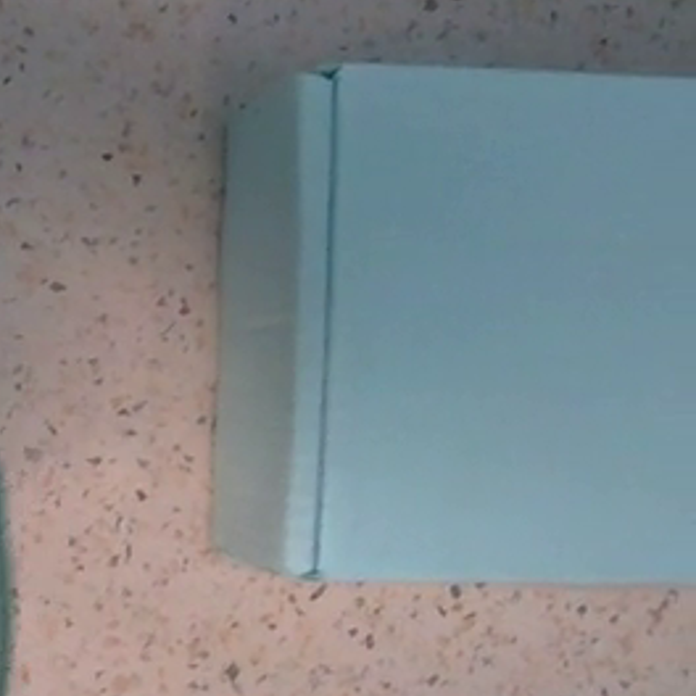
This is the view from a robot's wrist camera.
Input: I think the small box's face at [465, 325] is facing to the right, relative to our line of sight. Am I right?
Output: yes
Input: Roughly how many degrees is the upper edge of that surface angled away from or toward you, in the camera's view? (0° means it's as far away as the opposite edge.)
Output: 4 degrees away from me
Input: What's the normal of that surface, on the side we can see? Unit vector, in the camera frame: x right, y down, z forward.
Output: [0.47, -0.04, -0.88]
